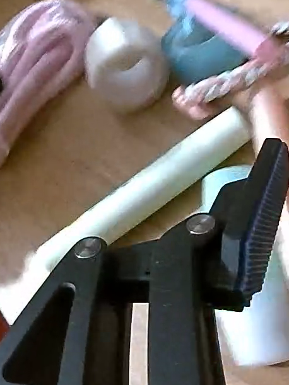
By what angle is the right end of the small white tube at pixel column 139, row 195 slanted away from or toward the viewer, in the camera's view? 12° toward
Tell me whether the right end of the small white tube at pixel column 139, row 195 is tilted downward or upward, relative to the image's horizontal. up
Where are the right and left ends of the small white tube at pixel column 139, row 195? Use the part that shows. column 247, row 123 and column 33, row 265
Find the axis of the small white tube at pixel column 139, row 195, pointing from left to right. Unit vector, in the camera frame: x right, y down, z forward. x=0.82, y=-0.55, z=-0.18
